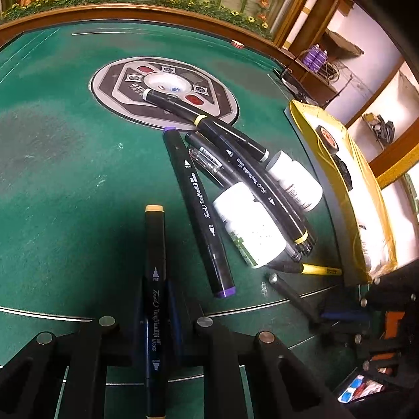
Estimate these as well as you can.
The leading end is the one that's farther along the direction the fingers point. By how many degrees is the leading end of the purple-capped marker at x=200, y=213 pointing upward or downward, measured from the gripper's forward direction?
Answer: 57 degrees upward
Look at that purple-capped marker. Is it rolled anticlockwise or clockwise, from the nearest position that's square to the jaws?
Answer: anticlockwise
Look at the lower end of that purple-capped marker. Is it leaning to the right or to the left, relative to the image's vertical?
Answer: to the right
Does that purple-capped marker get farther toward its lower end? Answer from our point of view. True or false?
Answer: false
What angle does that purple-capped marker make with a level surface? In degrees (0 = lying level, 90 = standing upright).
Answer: 0 degrees
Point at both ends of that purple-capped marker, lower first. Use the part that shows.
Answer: x=225, y=297 and x=168, y=130
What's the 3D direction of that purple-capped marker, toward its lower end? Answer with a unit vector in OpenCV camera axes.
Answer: x=0.33, y=0.90, z=-0.30
